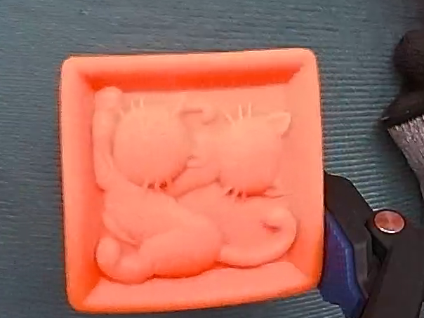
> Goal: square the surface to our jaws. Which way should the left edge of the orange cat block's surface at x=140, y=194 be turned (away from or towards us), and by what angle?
0°
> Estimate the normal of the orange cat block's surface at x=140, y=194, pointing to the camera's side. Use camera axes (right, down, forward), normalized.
[0.23, 0.04, -0.97]
